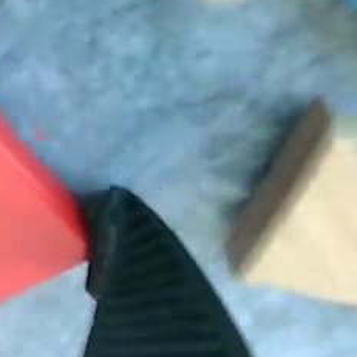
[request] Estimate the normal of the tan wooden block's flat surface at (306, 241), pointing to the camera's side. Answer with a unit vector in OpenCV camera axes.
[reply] (0.17, 0.68, -0.72)
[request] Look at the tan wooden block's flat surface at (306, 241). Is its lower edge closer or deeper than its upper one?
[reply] Deeper
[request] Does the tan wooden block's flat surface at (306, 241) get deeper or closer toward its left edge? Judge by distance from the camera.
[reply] Closer
